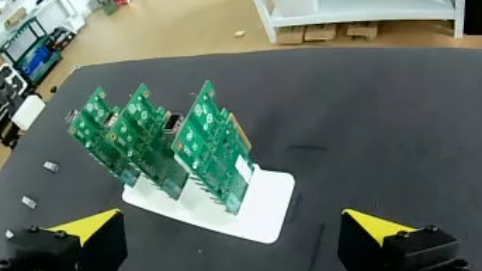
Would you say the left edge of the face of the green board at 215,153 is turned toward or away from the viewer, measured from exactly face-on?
toward the viewer
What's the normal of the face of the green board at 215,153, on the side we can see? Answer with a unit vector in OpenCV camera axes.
[0.86, 0.12, -0.49]
